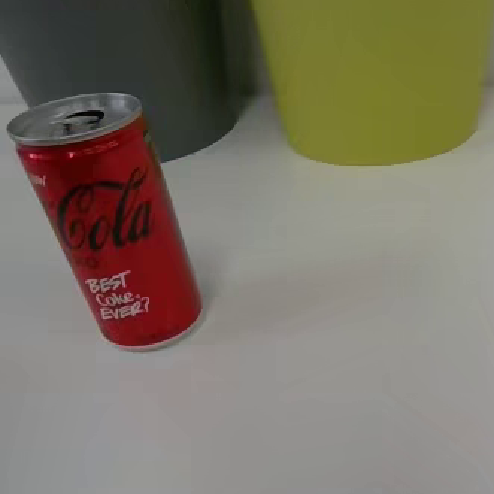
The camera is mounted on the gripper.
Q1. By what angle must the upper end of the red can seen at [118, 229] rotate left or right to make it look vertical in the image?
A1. turn it right by 22°

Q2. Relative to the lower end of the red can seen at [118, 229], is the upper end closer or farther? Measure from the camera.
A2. closer

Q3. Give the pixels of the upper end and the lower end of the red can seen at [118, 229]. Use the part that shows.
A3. [66, 99] and [164, 343]

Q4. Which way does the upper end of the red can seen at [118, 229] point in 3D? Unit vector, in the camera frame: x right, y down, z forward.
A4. x=-0.19, y=-0.85, z=-0.50

